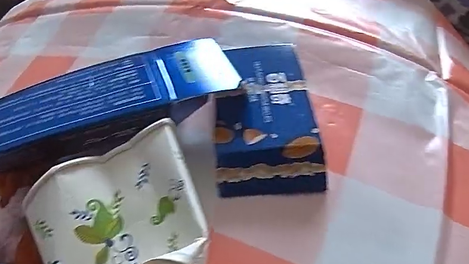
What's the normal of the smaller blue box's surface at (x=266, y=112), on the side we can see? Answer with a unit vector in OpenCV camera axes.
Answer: [-0.12, -0.67, -0.73]
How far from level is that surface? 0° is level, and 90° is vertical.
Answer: 2 degrees
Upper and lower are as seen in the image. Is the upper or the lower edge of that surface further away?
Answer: upper
